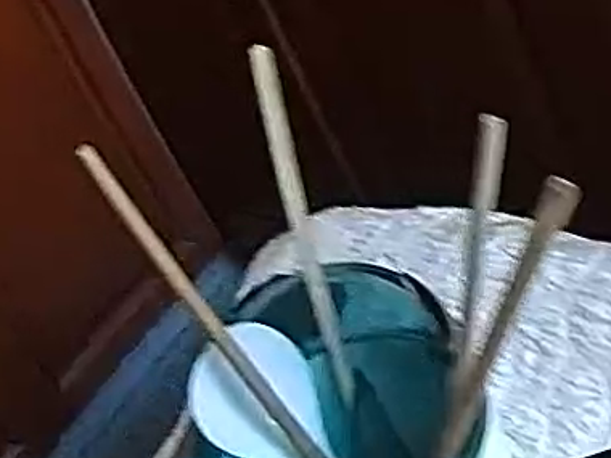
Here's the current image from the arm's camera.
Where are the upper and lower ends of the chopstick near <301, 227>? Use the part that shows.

<258, 43> and <352, 409>

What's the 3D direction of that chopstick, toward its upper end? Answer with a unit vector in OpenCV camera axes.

(-0.24, -0.94, -0.24)

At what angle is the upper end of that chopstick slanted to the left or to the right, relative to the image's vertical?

14° to the left

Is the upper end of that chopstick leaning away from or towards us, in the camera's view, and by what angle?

14° towards us

